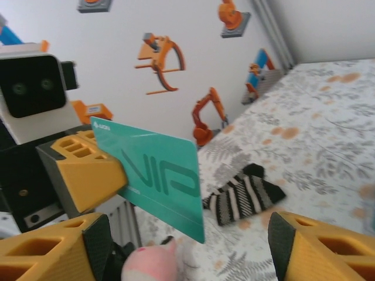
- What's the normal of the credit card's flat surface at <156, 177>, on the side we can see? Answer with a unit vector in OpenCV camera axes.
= [-0.65, 0.34, -0.68]
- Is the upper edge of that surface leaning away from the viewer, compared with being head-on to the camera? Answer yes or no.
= No
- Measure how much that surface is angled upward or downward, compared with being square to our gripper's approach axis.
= 0 deg
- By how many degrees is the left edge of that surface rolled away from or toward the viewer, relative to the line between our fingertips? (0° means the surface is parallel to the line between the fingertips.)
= Away from the viewer by 40 deg
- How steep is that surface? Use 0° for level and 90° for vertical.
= 67 deg
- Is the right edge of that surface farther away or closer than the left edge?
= Closer
